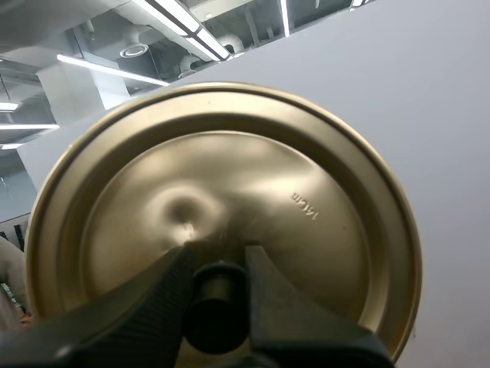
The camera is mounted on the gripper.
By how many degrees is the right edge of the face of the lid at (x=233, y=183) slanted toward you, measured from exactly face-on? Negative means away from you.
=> 4
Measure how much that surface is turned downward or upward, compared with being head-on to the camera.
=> 3° downward
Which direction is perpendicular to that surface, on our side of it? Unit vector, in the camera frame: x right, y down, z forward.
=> (-0.04, 0.06, -1.00)
